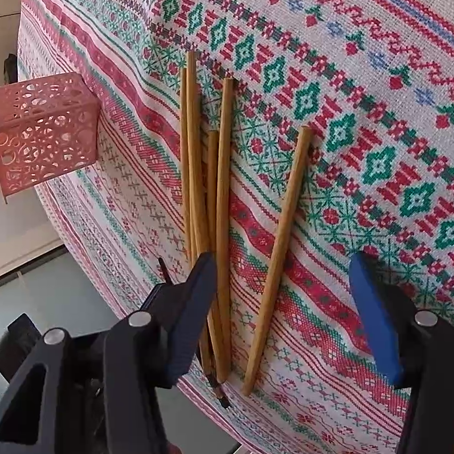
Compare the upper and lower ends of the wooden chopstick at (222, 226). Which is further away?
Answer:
The lower end
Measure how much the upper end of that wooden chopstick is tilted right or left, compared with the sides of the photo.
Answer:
0 degrees
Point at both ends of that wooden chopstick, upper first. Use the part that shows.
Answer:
(227, 77) and (228, 374)
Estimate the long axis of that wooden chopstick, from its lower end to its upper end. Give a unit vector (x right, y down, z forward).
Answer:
[0.01, -0.83, -0.56]
